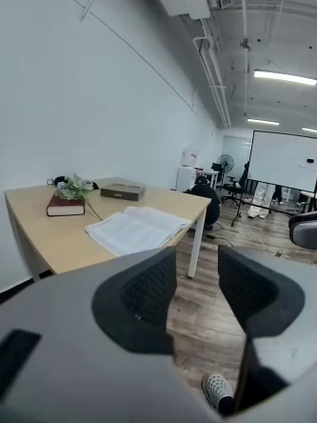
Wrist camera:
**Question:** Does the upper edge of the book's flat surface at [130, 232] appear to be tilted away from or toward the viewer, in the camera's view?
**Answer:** away

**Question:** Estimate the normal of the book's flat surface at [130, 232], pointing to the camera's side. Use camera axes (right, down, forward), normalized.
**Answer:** x=0.02, y=-0.90, z=-0.44

